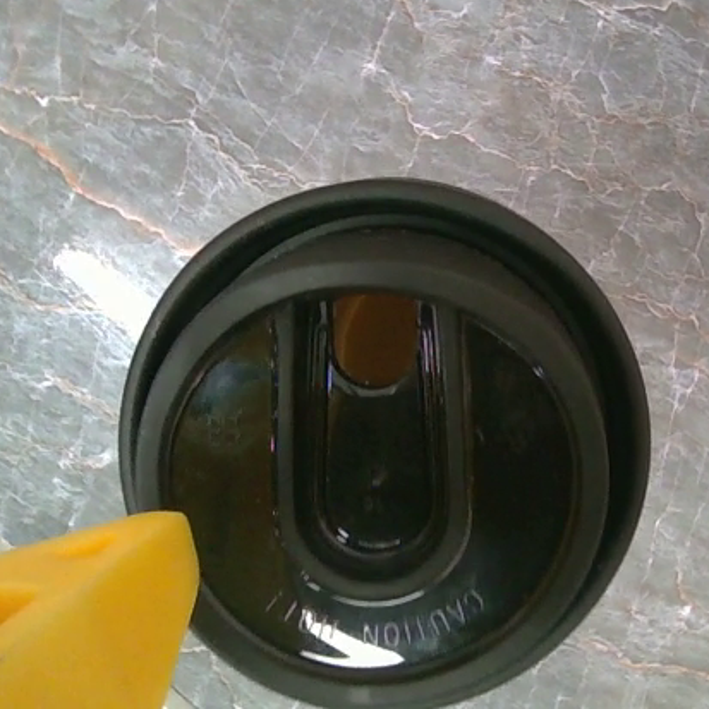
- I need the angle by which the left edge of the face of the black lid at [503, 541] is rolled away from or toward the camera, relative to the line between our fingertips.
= Away by 1°
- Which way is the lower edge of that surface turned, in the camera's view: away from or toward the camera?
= Away
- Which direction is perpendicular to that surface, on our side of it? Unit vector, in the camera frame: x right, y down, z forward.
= x=-0.21, y=0.13, z=-0.97
